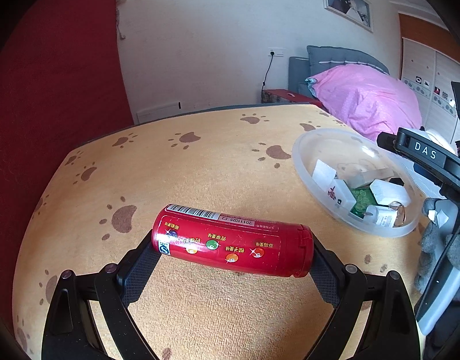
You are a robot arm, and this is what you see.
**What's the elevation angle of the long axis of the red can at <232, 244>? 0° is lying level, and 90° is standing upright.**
4°

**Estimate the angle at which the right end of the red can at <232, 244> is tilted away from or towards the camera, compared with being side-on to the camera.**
4° towards the camera

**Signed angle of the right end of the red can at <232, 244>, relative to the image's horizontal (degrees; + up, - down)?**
-11

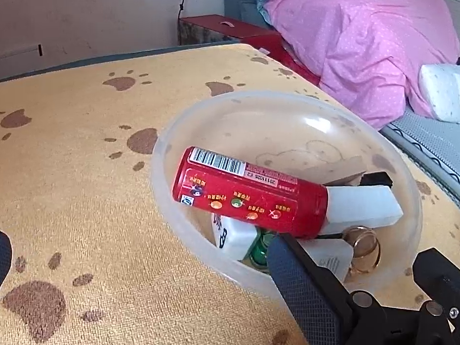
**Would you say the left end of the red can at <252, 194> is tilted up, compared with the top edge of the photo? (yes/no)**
yes

